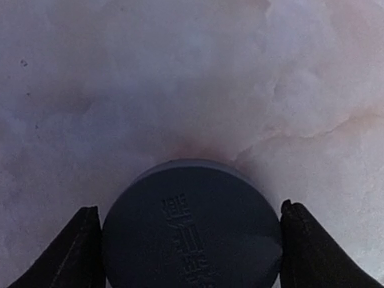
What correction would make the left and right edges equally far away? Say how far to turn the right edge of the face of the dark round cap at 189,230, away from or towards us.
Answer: Turn it away from us by 3°
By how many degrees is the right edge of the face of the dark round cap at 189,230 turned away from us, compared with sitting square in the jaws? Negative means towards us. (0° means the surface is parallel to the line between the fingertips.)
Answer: -2
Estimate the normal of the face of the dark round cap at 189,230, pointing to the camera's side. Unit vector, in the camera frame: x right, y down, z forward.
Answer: x=-0.04, y=-0.17, z=-0.99
